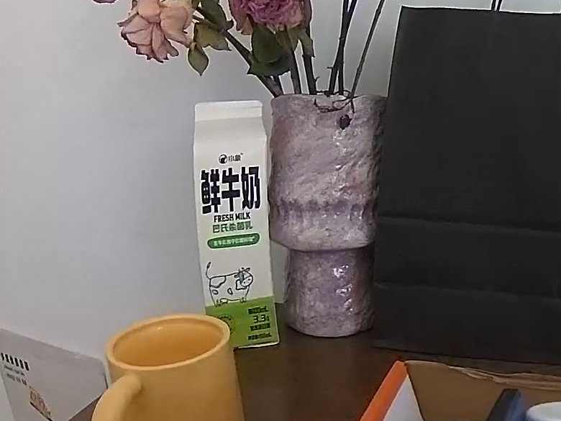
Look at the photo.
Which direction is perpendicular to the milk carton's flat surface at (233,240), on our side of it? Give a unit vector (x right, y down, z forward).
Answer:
(0.16, 0.13, -0.98)
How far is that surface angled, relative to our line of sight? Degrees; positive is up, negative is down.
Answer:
-10
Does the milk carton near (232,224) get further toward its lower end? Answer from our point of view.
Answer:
yes
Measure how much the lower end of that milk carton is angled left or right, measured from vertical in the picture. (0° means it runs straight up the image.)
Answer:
4° right
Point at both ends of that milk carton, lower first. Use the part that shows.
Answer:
(246,348) and (231,100)
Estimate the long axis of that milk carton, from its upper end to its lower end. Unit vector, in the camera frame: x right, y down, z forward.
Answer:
(0.05, 0.99, 0.12)
